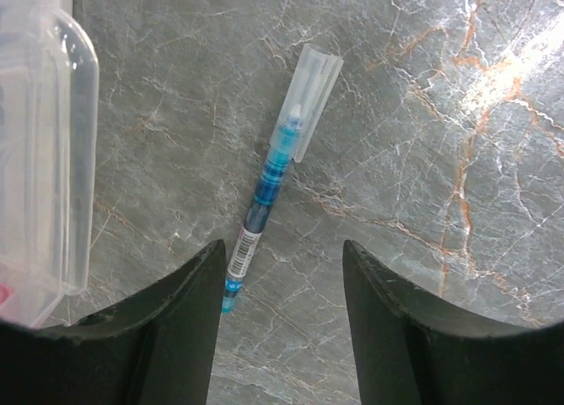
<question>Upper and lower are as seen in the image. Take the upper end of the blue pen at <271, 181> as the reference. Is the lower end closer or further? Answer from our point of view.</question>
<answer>Further</answer>
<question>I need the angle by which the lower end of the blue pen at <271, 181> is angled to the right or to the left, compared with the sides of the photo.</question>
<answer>22 degrees left</answer>
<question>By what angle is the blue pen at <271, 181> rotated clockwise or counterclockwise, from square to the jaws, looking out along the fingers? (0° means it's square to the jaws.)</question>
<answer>22 degrees CW</answer>
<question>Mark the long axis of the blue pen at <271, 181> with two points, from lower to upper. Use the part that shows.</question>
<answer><220, 310> and <324, 49></answer>
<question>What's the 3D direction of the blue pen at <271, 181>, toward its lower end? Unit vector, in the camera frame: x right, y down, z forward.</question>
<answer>x=-0.34, y=0.78, z=0.52</answer>
